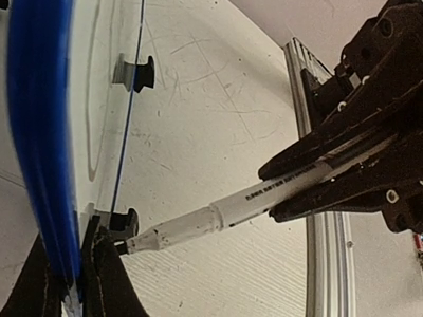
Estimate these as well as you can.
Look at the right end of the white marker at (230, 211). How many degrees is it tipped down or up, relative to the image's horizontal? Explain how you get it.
Ends: right (330, 165); left (126, 246)
Result: up by 22°
